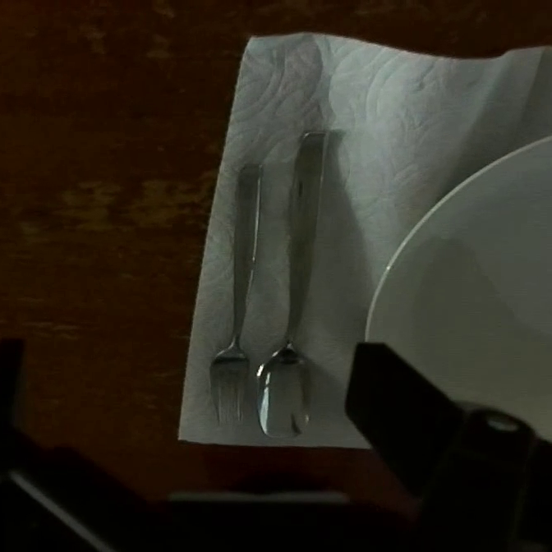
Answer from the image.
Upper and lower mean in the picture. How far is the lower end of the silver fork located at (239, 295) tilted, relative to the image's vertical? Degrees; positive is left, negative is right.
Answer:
7
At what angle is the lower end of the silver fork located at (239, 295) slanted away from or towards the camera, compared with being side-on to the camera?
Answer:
away from the camera by 28 degrees
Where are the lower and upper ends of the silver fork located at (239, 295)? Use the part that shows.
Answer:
(224, 423) and (254, 165)
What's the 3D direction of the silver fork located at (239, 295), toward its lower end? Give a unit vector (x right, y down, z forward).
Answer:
x=-0.12, y=0.90, z=0.41
